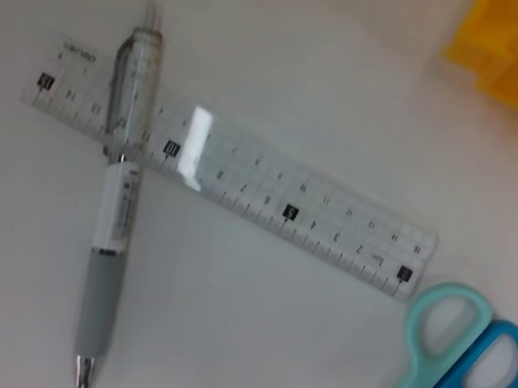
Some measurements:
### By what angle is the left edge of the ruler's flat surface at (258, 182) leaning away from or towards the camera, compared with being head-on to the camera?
Away by 3 degrees

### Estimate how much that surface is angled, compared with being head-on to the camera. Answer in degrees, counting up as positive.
5

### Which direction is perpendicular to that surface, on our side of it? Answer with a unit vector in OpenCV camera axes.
(-0.05, -0.06, -1.00)

